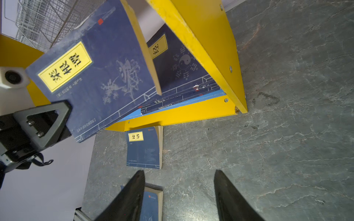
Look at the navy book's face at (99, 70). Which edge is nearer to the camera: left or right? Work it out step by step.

Normal (right, down, forward): [-0.14, 0.18, -0.97]
Result: Right.

